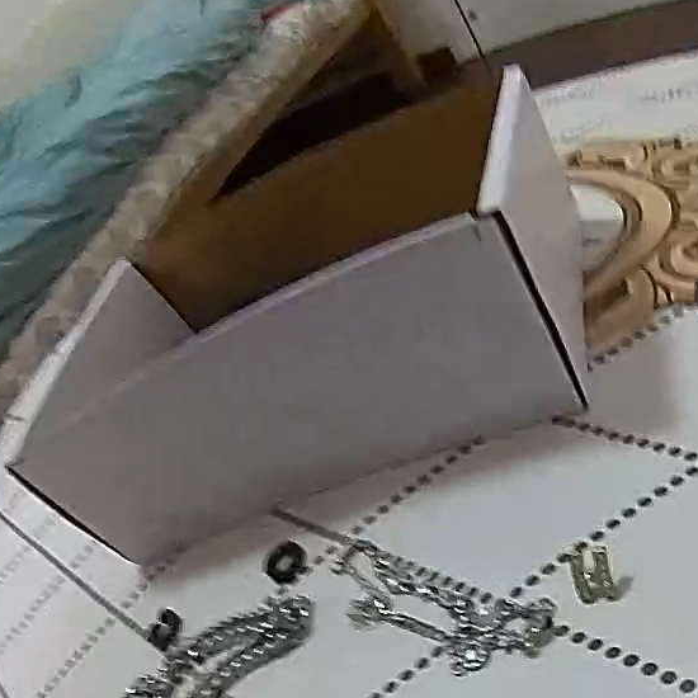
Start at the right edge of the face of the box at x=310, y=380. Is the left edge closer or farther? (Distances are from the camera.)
farther
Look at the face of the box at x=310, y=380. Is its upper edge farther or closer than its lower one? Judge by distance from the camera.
closer
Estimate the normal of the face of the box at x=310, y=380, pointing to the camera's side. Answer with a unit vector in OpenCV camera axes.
(-0.13, 0.63, -0.76)
